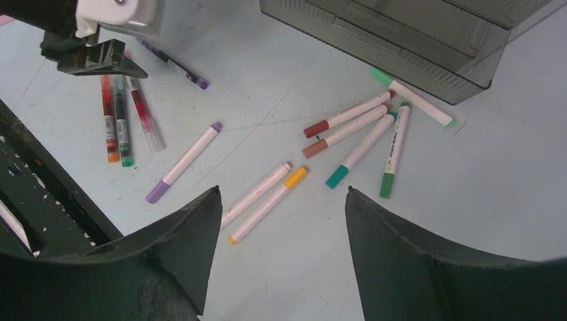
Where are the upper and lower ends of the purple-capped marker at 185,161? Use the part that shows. 219,123 and 148,202
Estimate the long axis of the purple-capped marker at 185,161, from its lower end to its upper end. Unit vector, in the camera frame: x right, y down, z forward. x=0.65, y=-0.75, z=0.10
